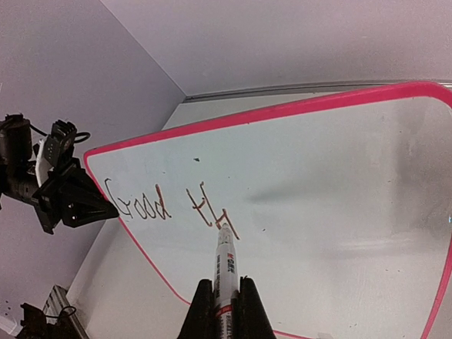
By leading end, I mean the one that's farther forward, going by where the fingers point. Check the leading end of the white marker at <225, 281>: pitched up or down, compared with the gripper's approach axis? Down.
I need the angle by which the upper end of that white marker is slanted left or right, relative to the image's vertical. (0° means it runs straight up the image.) Right by 1°.
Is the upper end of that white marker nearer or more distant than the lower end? More distant.
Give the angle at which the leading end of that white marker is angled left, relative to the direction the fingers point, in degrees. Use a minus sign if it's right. 0
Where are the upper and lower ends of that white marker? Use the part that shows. <227, 223> and <224, 338>
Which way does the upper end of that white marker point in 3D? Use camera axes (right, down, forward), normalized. x=0.01, y=-0.12, z=0.99
